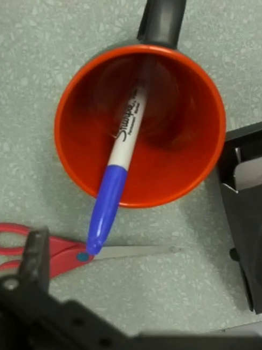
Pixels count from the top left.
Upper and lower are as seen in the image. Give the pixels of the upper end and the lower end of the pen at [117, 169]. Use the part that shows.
[144, 79] and [91, 254]
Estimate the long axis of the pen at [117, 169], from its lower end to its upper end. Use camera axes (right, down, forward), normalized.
(0.24, -0.86, 0.44)
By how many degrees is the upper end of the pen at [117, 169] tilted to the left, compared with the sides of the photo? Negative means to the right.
-17
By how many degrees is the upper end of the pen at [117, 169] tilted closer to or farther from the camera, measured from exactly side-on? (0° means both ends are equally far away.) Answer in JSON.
{"direction": "farther", "degrees": 28}
